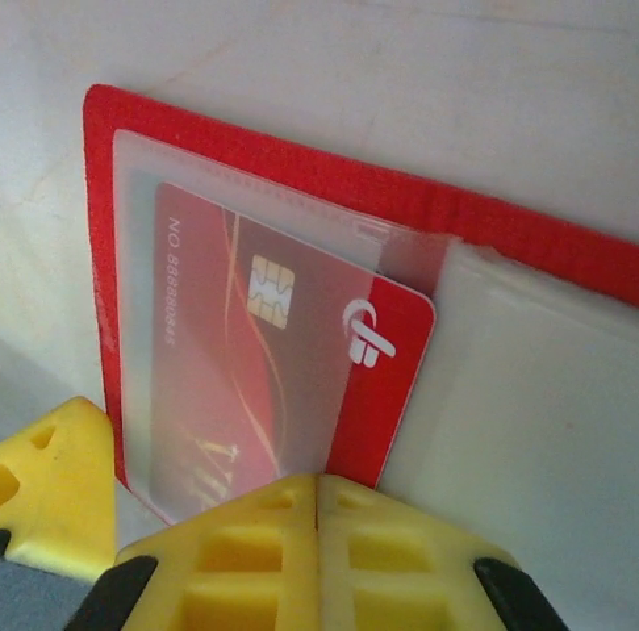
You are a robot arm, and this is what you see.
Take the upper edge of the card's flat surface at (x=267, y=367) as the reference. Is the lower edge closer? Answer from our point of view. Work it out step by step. Normal (right, down, forward): (-0.54, 0.33, -0.78)
Result: nope
